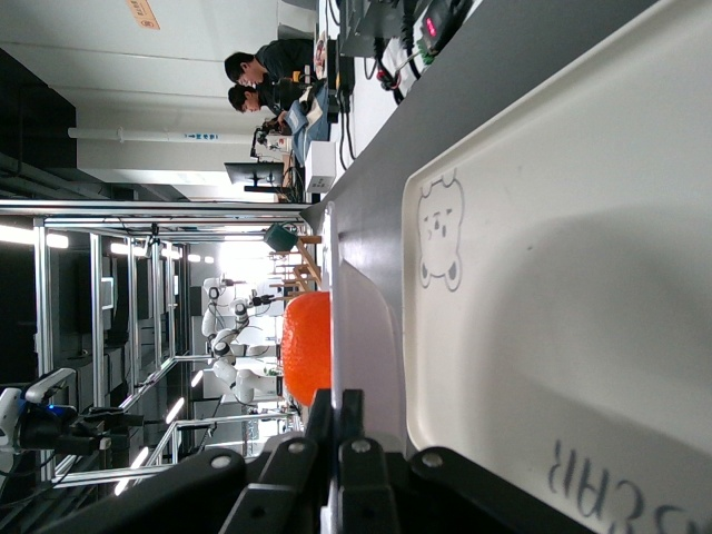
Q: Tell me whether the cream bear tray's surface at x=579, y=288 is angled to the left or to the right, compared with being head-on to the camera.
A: left
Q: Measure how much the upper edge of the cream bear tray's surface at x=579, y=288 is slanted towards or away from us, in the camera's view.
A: 2 deg towards
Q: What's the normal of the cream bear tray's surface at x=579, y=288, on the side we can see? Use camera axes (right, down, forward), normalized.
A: x=-0.98, y=0.00, z=-0.18
